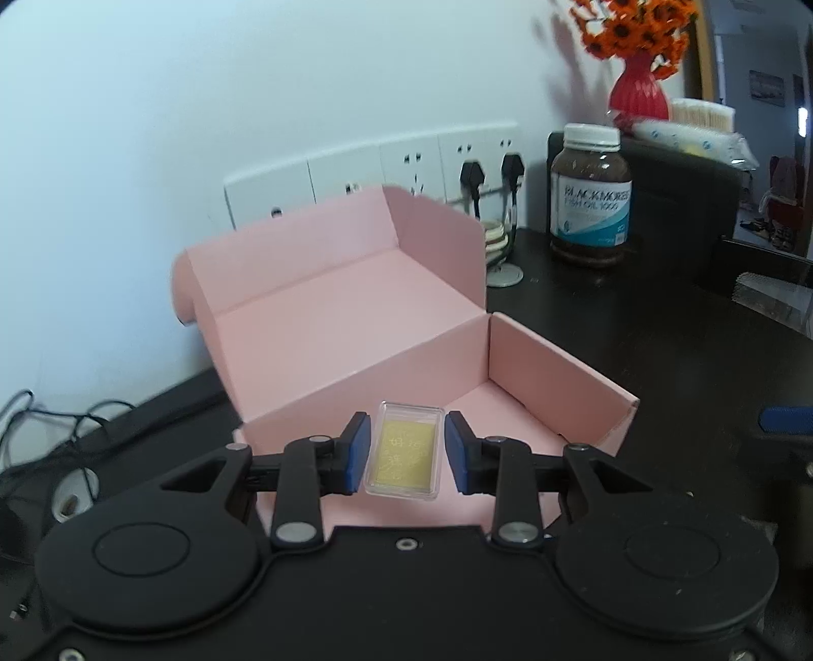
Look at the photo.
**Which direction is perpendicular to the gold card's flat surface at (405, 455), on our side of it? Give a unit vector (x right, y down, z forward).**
(-0.03, -0.69, -0.73)

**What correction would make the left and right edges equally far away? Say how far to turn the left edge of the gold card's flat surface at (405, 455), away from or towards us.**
Turn it 2° towards us.

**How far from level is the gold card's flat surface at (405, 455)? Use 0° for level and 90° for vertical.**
14°.

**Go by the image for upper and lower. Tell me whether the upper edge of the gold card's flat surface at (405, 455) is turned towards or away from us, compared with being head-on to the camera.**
Away from us.

